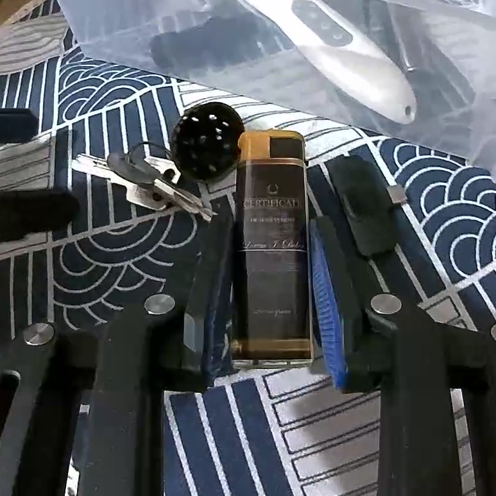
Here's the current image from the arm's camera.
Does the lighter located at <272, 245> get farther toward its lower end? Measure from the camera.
no
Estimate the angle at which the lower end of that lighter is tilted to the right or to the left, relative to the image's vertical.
1 degree right
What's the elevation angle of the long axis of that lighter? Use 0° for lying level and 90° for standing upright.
6 degrees
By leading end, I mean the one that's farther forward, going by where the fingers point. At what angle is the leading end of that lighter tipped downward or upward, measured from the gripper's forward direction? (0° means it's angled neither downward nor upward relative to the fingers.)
41 degrees up
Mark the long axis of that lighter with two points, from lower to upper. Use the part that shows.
<273, 360> and <270, 129>
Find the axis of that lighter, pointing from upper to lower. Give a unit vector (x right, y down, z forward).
(-0.01, 0.95, -0.31)
